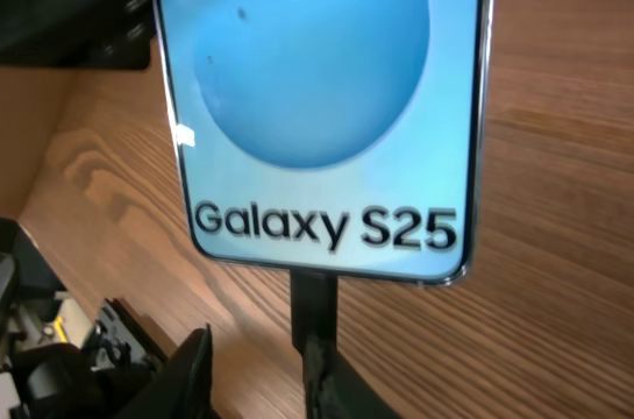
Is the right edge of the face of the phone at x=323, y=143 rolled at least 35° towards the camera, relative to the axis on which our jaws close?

no

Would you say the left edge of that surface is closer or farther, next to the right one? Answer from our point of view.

farther

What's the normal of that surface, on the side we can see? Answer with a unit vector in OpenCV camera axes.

[-0.30, 0.25, -0.92]

